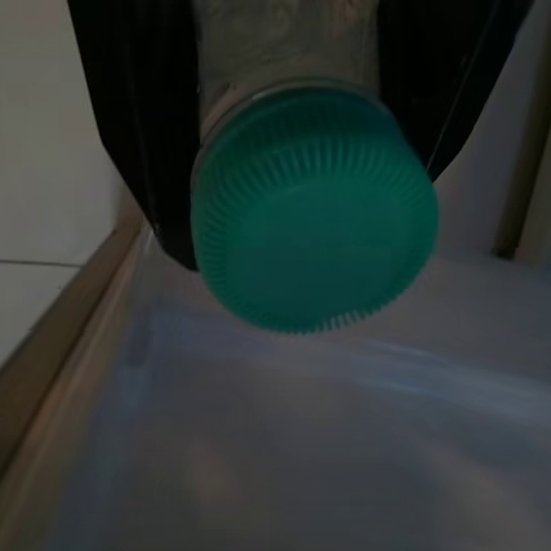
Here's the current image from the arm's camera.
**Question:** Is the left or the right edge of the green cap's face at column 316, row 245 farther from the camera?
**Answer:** right

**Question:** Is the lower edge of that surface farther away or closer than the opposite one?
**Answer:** farther away

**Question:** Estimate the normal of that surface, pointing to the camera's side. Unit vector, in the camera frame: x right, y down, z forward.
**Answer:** [0.14, 0.56, -0.82]

